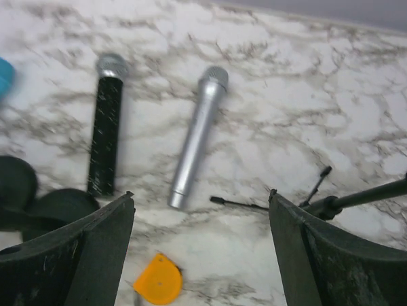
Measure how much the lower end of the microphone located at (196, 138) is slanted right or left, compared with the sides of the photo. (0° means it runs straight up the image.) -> 17 deg left
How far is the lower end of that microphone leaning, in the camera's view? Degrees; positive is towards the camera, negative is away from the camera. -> 18
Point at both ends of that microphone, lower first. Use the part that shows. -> (175, 207) and (218, 66)
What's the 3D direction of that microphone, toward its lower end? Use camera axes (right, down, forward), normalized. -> (-0.28, 0.93, -0.25)
